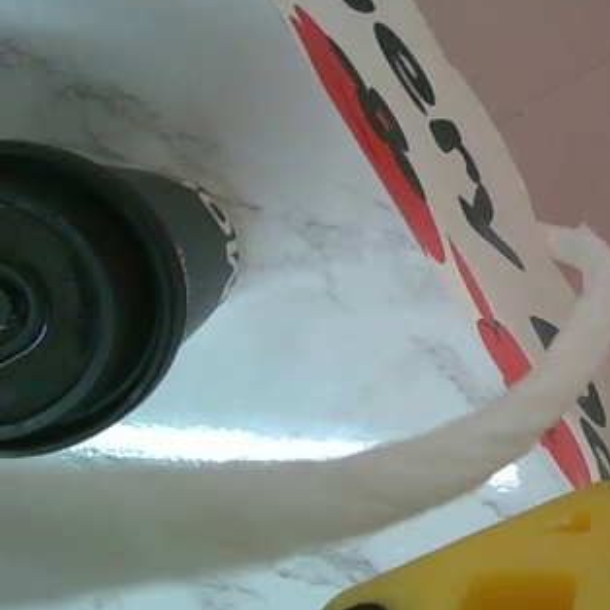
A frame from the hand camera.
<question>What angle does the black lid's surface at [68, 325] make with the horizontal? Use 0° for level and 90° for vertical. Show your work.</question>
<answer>Normal (right, down, forward): (-0.21, 0.20, -0.96)
Up: (-0.22, 0.20, -0.96)
Result: 1 deg</answer>
